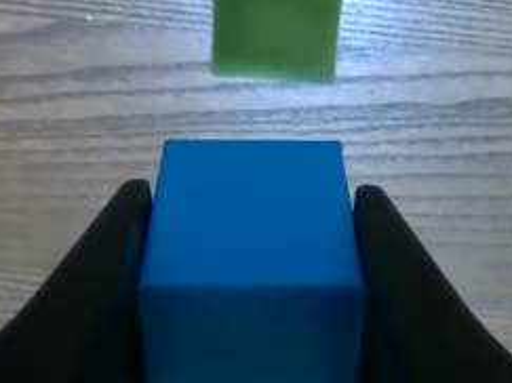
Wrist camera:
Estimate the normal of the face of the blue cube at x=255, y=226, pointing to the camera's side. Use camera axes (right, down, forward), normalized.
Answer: x=0.04, y=-0.71, z=-0.70
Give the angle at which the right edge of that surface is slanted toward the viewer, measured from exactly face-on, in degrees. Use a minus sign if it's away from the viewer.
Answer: -3
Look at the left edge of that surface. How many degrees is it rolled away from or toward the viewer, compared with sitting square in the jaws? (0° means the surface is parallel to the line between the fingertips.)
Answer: Toward the viewer by 1 degree
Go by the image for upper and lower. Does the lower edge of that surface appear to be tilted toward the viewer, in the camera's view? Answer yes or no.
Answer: Yes
